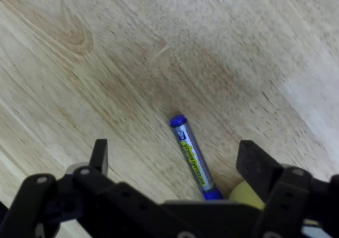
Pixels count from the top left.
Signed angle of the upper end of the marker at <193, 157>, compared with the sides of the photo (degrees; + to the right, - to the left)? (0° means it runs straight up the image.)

-24

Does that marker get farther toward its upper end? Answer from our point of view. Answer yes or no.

No.

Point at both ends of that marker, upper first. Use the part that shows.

<175, 116> and <214, 201>

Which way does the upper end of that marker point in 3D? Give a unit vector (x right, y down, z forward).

[-0.39, -0.87, -0.30]

